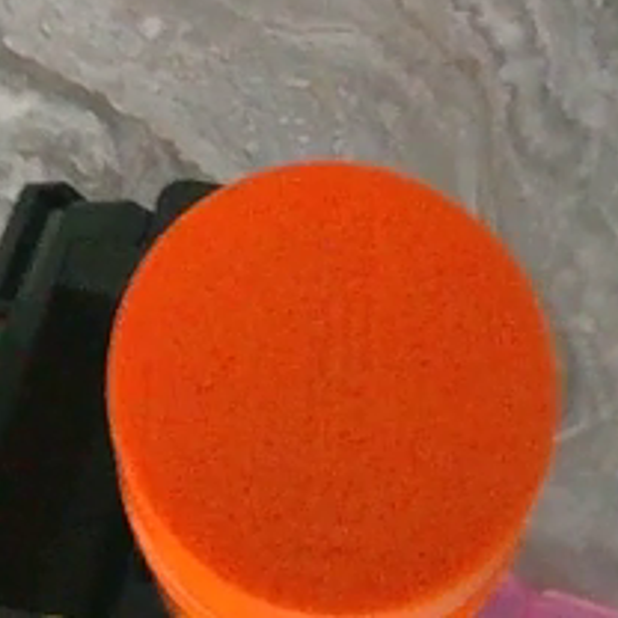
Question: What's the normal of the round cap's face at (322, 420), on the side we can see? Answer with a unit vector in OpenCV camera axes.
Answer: (-0.05, -0.34, -0.94)

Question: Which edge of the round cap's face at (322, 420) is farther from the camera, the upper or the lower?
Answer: upper

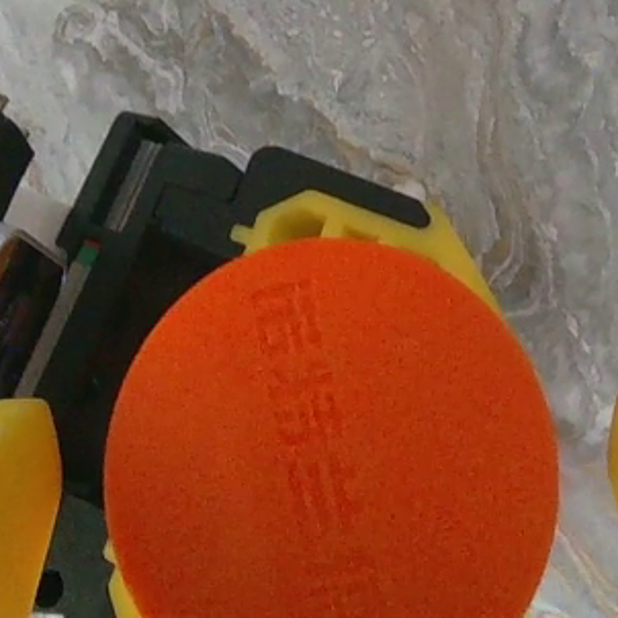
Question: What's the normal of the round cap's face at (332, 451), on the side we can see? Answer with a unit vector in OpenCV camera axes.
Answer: (-0.03, 0.03, -1.00)

